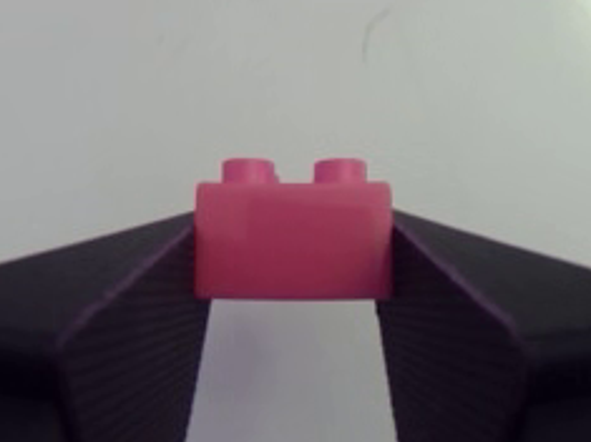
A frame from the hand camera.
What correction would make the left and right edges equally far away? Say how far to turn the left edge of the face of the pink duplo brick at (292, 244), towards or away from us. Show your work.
Normal (right, down, forward): (-0.04, 0.12, -0.99)
Result: Turn it towards us by 2 deg
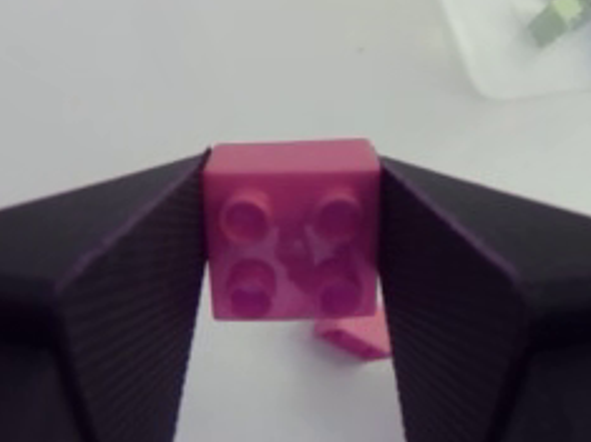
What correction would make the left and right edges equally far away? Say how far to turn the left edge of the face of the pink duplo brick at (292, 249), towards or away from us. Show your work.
Normal (right, down, forward): (0.01, 0.43, -0.90)
Result: 0 deg
